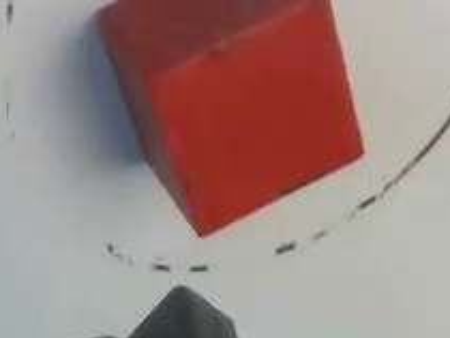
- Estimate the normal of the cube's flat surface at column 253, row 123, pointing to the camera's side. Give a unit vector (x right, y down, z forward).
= [0.29, 0.41, -0.86]
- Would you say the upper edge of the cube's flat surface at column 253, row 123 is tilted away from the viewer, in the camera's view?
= Nope
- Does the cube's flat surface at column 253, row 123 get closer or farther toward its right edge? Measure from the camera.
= Farther
